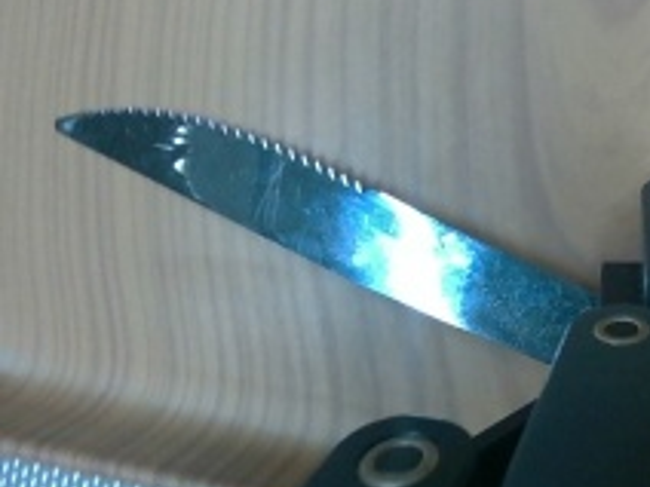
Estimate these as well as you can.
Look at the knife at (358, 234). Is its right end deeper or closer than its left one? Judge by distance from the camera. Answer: Closer.
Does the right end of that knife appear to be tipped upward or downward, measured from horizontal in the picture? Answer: Down.
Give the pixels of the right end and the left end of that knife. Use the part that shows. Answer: (578, 337) and (69, 100)
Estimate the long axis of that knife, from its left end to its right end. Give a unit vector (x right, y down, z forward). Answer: x=0.80, y=0.41, z=-0.43
